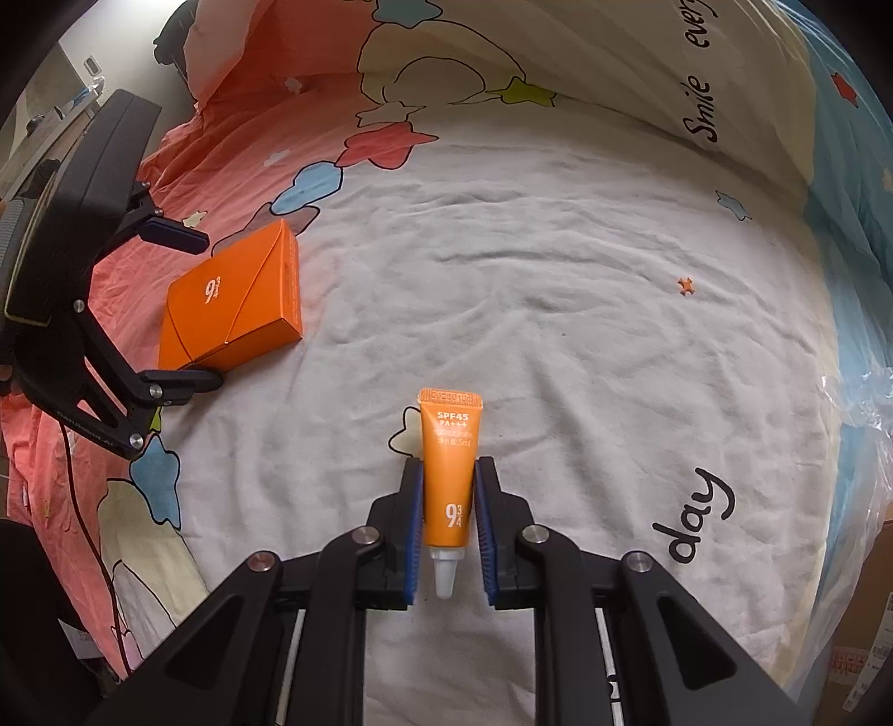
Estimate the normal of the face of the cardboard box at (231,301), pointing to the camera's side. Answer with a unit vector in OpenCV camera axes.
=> (-0.11, -0.37, -0.92)
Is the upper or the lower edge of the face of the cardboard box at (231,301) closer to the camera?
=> the lower edge
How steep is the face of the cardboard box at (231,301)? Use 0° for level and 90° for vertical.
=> 2°
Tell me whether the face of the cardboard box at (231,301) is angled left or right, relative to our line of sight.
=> left
